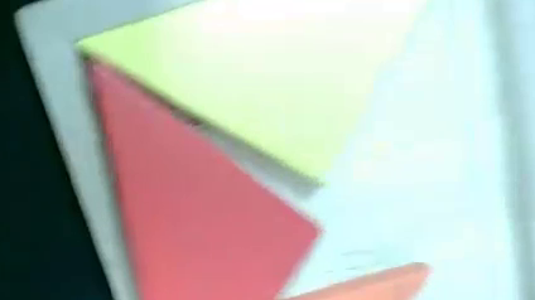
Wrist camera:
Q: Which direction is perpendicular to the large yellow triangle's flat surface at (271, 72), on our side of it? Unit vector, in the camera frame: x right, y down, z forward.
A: (0.22, 0.07, -0.97)
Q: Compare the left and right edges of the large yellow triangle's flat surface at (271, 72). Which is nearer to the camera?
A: The left edge.
